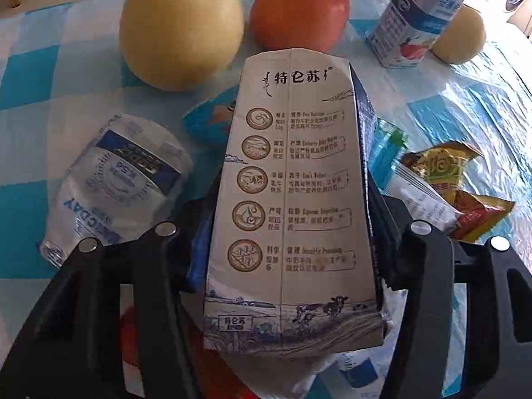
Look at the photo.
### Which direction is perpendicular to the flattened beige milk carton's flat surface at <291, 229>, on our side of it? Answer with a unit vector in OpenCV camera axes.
x=-0.13, y=-0.32, z=-0.94

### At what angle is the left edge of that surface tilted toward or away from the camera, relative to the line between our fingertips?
3 degrees away

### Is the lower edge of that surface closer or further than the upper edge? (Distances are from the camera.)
closer

